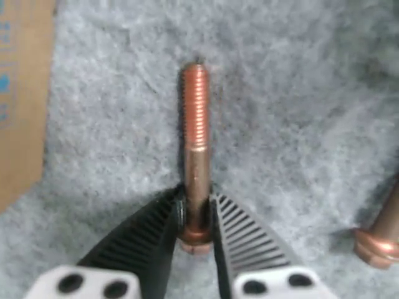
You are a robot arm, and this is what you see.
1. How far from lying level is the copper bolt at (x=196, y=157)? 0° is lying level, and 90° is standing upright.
3°
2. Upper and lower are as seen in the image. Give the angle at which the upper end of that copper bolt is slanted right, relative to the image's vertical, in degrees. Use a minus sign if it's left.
-1
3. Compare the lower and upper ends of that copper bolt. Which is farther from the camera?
lower
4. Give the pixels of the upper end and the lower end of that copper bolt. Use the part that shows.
(x=195, y=63) and (x=198, y=253)
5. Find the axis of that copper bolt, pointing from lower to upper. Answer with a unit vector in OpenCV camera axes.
(-0.01, -0.93, -0.38)
